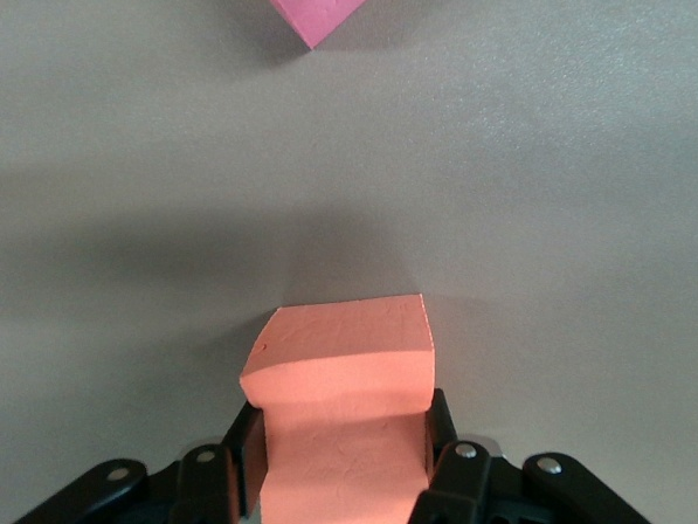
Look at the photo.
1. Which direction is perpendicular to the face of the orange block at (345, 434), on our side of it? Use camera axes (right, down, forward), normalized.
[-0.04, 0.13, -0.99]
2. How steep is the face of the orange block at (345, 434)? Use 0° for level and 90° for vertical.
6°.
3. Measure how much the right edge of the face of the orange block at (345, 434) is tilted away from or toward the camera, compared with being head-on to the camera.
3° toward.
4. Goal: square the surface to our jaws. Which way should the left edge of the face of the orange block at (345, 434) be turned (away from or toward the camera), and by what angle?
0°.
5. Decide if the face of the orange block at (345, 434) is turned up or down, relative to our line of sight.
Down.
